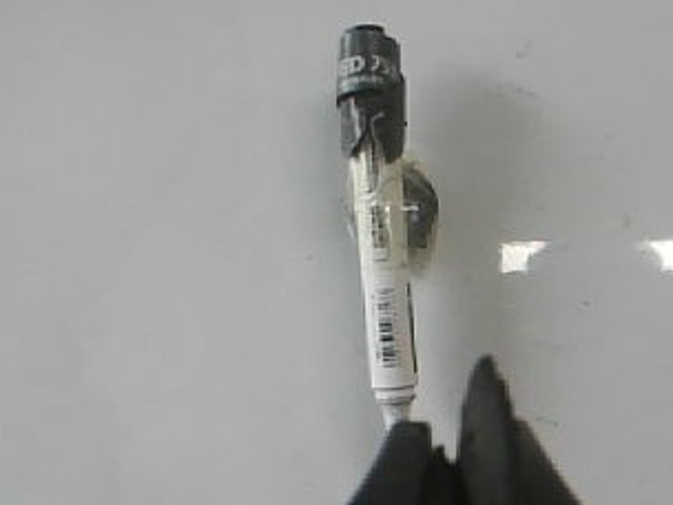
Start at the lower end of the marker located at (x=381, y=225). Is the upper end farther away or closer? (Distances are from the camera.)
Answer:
closer
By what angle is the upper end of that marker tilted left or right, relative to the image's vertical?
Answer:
left by 5 degrees
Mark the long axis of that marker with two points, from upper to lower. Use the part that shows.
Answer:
(x=363, y=25) and (x=398, y=423)
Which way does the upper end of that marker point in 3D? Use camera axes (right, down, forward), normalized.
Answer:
(-0.10, -0.93, -0.34)
